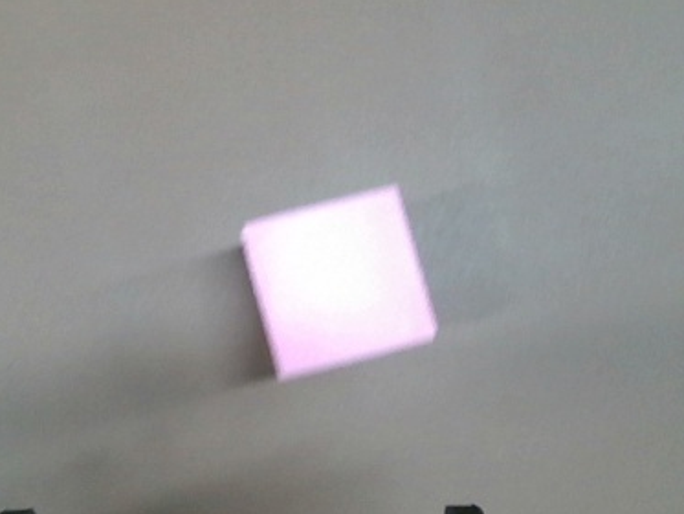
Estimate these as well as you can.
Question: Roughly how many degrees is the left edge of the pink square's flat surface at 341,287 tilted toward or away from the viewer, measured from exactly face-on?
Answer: Toward by 6 deg.

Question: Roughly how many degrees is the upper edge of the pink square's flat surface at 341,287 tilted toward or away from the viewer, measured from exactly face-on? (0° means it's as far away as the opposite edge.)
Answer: Away by 4 deg.

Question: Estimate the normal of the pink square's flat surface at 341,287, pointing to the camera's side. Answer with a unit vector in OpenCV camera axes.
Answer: x=0.10, y=-0.10, z=-0.99

